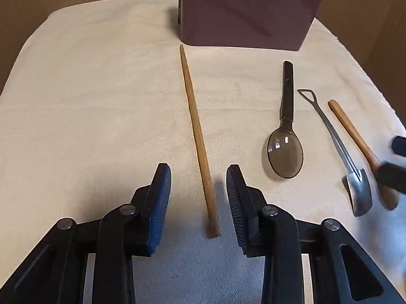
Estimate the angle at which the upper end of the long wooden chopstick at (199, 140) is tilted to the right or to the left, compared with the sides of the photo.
11 degrees left

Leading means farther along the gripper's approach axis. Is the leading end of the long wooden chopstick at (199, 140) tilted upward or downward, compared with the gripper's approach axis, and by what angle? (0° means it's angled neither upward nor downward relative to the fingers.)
36 degrees up

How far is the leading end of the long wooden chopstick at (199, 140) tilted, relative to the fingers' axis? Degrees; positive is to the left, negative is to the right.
11

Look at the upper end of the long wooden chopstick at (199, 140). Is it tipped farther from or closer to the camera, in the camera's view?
farther

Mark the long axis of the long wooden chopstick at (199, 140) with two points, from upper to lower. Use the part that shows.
(181, 44) and (217, 236)

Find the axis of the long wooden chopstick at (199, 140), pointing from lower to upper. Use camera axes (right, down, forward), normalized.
[-0.17, -0.87, 0.47]

